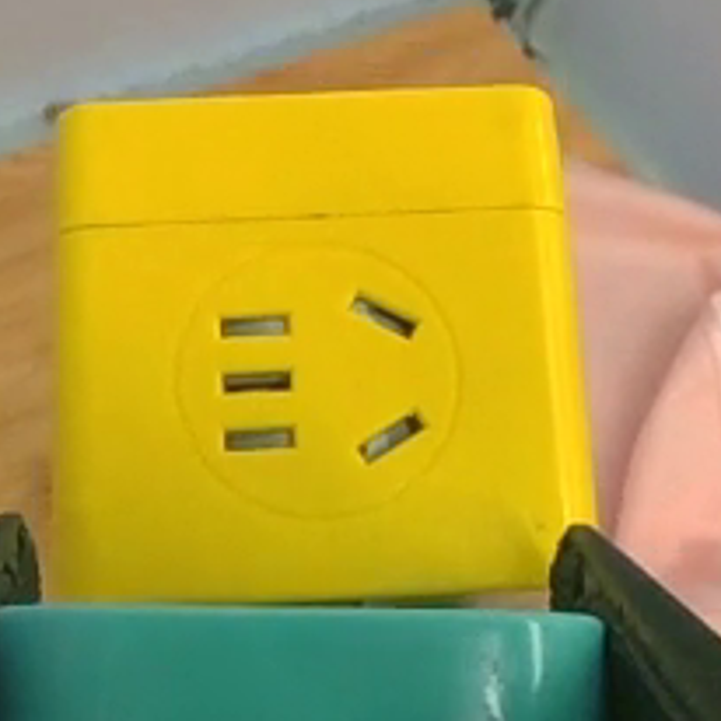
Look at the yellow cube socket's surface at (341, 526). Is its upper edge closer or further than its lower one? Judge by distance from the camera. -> Further.
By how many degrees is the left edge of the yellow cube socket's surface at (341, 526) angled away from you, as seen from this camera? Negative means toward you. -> -4
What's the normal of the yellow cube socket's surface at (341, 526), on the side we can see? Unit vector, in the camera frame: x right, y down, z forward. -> x=0.07, y=-0.58, z=-0.81
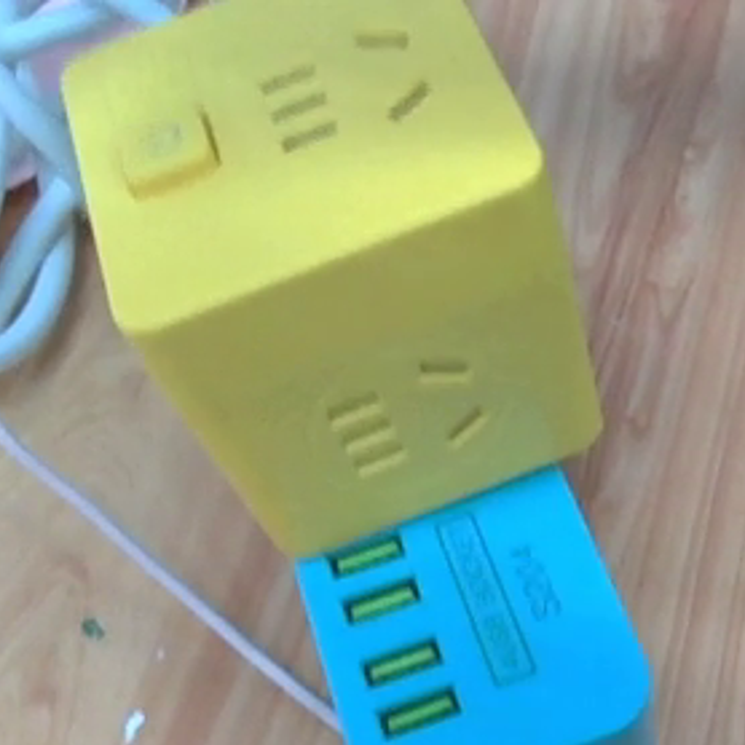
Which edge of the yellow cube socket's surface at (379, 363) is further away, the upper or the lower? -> The lower edge.
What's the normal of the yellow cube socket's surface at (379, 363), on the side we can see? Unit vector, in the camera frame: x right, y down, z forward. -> x=0.23, y=0.68, z=-0.69
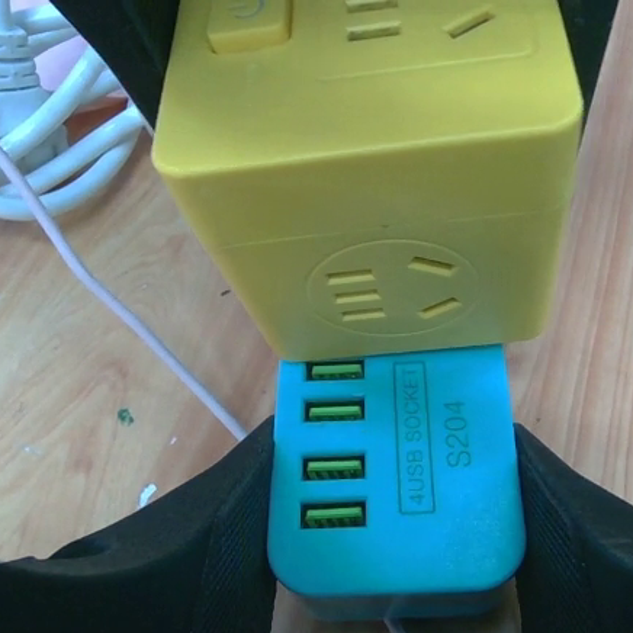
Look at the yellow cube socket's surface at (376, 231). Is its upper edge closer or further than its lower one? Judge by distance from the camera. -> Closer.
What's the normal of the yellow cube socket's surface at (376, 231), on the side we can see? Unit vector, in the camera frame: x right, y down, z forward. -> x=-0.02, y=0.83, z=-0.55
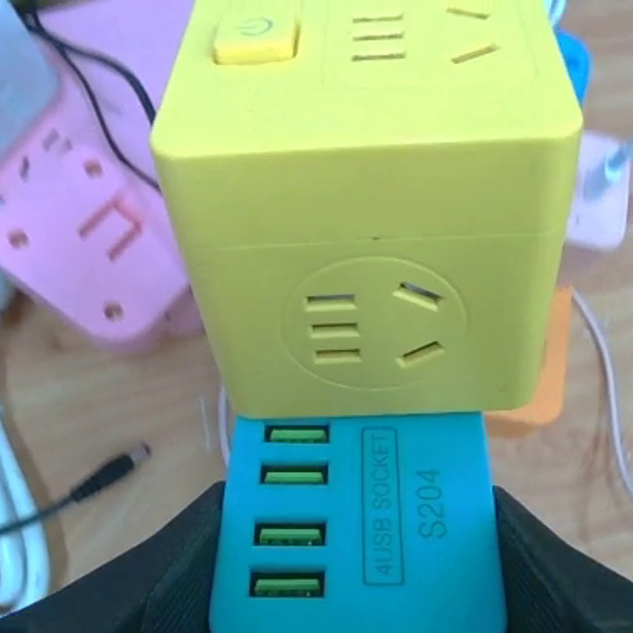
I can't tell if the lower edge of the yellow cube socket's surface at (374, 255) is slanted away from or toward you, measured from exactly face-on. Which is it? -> Away from me.
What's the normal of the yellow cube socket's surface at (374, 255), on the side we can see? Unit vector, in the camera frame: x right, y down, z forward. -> x=-0.04, y=0.69, z=-0.73
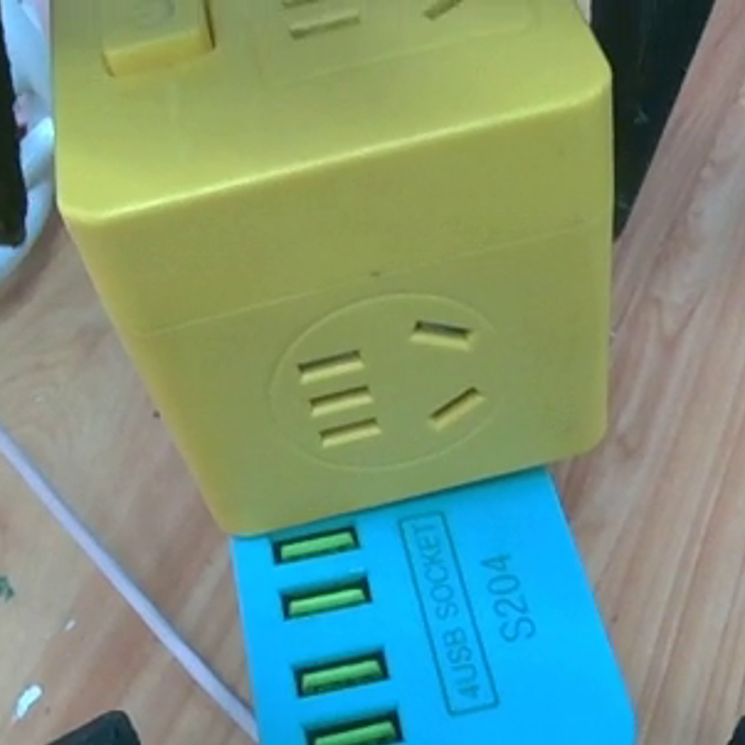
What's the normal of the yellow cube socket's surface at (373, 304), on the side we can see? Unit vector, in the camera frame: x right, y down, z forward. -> x=0.17, y=0.69, z=-0.70
